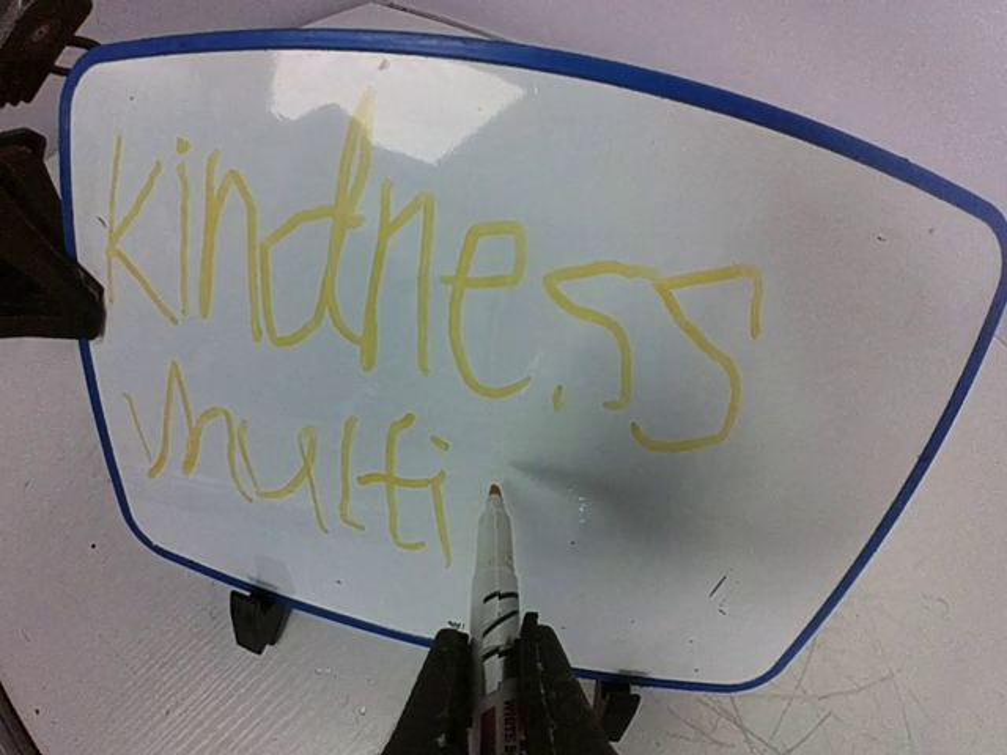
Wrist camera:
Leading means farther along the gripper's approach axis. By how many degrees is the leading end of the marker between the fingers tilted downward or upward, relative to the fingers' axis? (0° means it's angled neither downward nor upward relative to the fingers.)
downward by 10°

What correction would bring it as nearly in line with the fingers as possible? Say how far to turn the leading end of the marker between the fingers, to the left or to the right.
0°

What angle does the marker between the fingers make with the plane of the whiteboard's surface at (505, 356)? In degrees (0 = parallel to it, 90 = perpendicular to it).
76°

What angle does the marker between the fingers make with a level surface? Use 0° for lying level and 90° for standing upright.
41°

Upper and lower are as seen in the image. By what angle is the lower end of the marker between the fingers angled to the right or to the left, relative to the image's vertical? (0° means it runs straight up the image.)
0°

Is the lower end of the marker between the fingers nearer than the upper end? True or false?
true

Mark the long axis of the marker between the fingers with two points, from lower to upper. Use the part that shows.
(495, 754) and (496, 485)

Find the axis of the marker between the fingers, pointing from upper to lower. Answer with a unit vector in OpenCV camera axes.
(0.01, 0.28, -0.96)

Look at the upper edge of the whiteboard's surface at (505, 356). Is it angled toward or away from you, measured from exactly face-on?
toward me

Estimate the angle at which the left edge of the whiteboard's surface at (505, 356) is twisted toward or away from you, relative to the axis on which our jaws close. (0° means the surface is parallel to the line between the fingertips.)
away from me by 9°

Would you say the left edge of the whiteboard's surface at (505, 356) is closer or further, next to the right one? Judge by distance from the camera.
further

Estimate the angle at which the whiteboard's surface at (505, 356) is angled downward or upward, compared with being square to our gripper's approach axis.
downward by 1°

